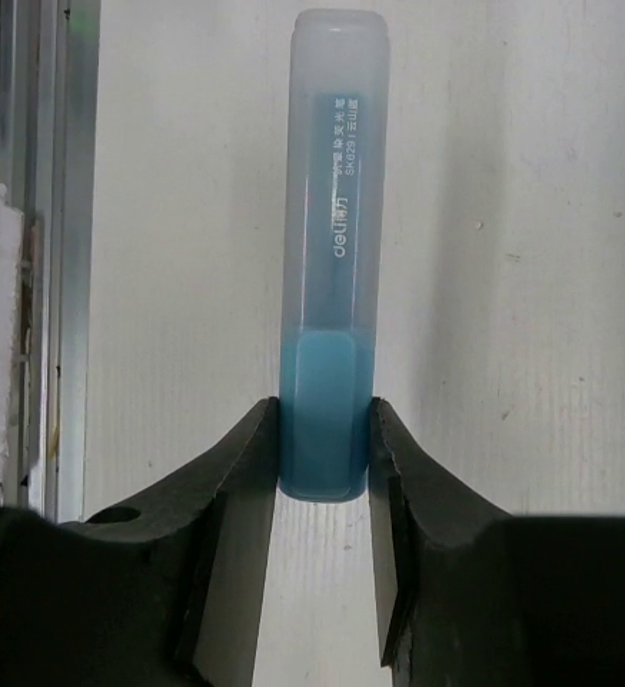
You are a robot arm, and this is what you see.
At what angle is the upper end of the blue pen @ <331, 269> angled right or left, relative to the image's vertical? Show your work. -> Ends: upper <342, 10>; lower <321, 500>
Result: right by 2 deg
